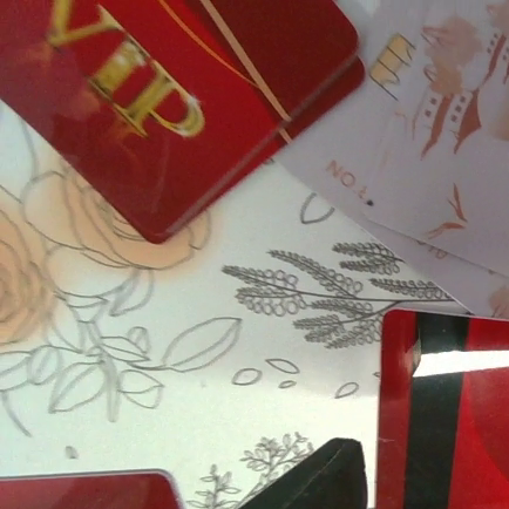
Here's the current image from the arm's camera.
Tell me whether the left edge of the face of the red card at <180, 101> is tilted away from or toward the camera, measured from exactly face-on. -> away
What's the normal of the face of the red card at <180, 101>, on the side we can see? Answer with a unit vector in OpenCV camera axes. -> (-0.40, 0.32, -0.86)
